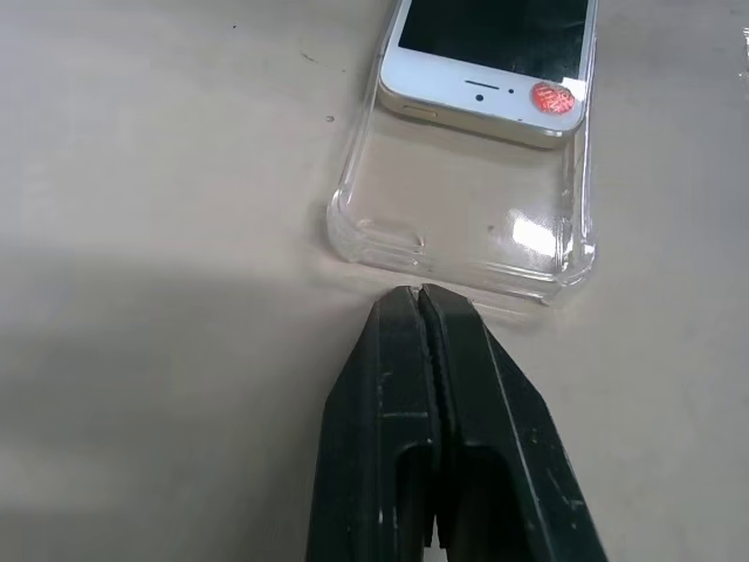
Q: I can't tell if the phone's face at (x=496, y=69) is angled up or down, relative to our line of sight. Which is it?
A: up
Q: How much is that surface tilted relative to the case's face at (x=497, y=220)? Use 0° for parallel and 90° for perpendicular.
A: 1°
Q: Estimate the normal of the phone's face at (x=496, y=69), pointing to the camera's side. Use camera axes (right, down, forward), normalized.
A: (0.05, -0.38, -0.92)
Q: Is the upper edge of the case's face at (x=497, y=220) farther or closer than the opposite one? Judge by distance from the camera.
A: farther
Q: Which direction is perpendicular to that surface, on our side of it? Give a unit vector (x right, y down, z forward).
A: (0.04, -0.39, -0.92)
